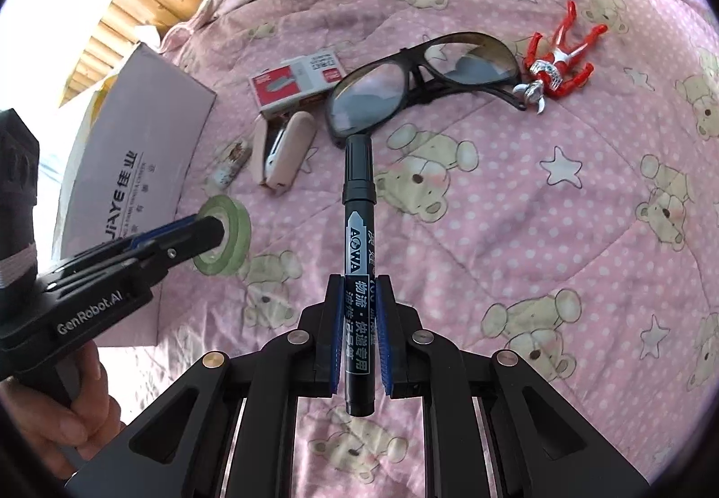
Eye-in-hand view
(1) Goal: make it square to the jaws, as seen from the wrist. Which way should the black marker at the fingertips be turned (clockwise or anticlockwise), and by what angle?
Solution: 0 degrees.
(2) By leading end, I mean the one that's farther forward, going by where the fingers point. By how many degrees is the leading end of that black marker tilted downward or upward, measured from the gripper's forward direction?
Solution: Upward by 57 degrees.
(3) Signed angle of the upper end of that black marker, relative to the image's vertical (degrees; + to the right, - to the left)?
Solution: 0
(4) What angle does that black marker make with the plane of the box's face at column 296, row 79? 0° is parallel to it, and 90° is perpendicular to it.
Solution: 7 degrees.
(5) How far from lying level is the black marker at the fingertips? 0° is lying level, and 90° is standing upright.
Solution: 3 degrees.
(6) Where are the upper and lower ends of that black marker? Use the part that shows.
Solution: column 359, row 134 and column 359, row 416
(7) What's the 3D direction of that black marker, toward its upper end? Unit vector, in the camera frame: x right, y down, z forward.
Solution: x=0.00, y=-0.98, z=0.17
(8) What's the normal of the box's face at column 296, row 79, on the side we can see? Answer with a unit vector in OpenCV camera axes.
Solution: x=0.14, y=-0.04, z=-0.99
